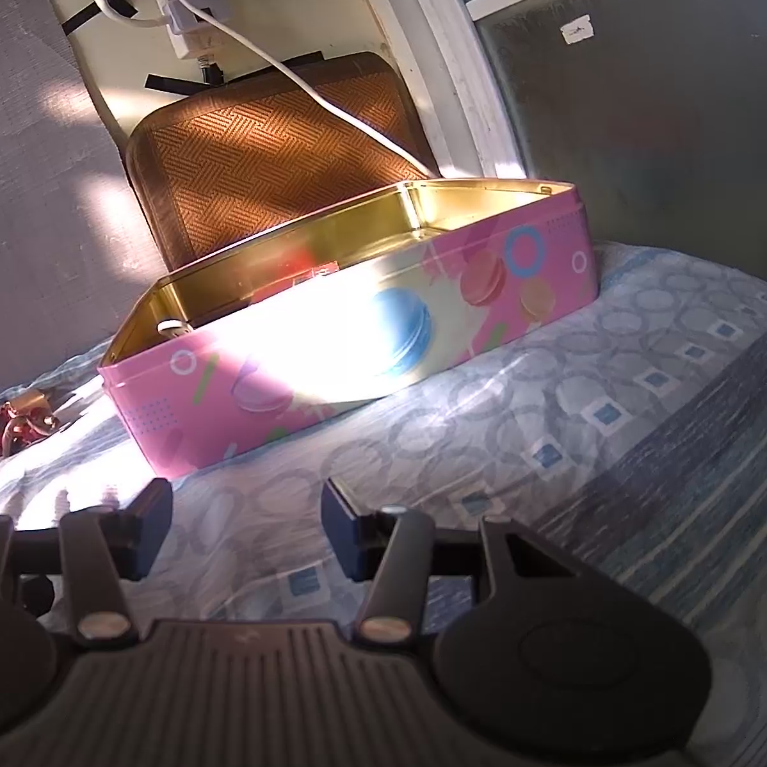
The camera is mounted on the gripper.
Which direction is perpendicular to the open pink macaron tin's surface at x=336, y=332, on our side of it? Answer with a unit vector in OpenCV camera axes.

(0.31, 0.36, -0.88)

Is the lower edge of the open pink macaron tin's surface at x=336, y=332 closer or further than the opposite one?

Further

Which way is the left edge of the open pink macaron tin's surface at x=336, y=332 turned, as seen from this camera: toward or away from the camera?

Toward

